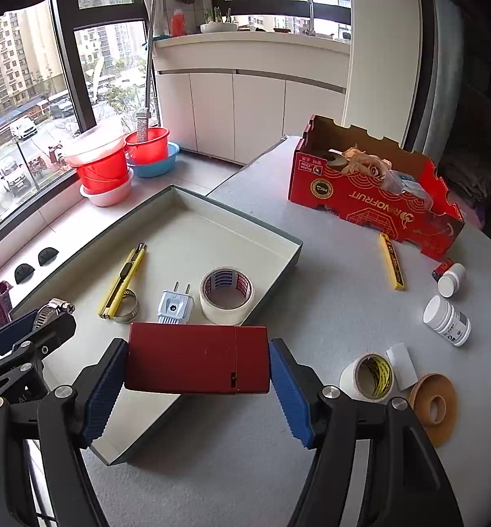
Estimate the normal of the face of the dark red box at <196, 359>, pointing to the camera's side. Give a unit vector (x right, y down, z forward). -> [0.14, -0.54, -0.83]
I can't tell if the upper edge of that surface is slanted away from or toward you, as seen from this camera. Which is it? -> Away
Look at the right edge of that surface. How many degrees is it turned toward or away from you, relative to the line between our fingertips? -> 1° toward
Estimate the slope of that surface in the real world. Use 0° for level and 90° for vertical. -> 8°
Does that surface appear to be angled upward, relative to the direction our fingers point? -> Yes
